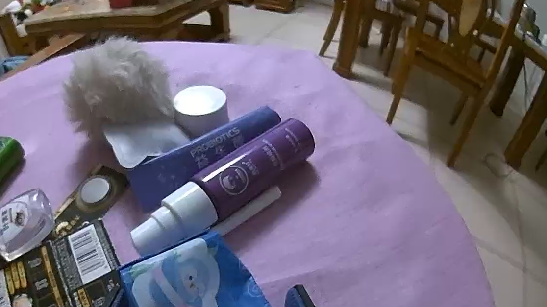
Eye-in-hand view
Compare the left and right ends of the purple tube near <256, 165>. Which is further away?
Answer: Right.
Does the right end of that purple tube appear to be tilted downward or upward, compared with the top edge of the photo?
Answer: Up.
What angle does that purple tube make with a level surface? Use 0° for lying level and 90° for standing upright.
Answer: 3°.
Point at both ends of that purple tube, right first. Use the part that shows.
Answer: <307, 127> and <205, 203>
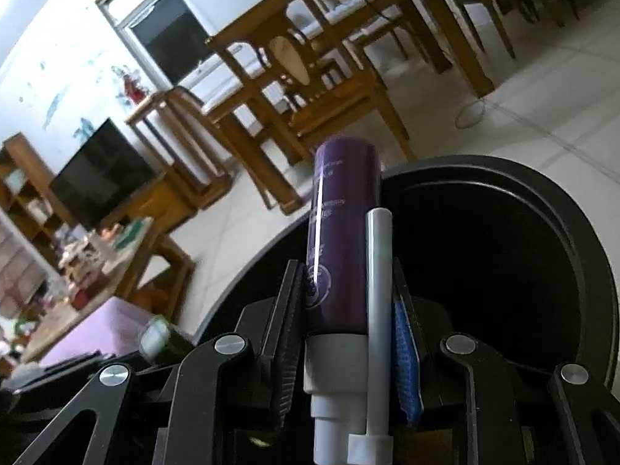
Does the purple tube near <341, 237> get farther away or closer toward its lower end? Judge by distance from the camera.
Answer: Closer.
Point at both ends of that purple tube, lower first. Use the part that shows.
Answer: <331, 336> and <350, 137>
